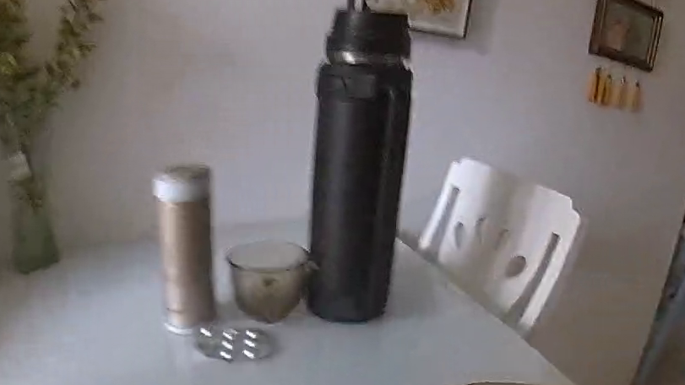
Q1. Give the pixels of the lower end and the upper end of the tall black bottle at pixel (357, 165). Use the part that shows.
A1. (351, 321) and (368, 11)

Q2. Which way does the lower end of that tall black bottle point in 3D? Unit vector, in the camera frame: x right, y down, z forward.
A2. [-0.03, 0.98, 0.19]

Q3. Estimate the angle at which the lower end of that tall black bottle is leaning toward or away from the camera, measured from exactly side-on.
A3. 9° away

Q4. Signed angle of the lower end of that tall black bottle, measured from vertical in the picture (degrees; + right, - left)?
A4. -3

